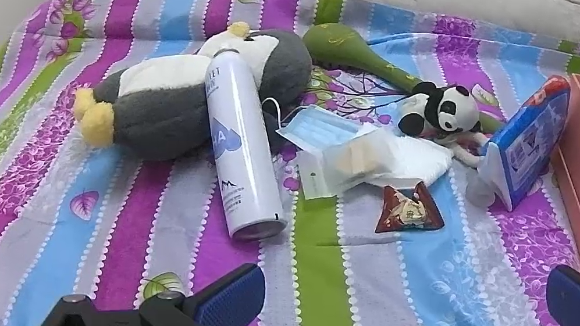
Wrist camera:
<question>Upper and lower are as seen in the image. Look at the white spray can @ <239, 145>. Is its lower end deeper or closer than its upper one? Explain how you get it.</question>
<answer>Ends: lower <257, 239>; upper <226, 49>
Axis, upper to lower (right, down, forward): x=0.20, y=0.88, z=-0.43
Result: Closer</answer>
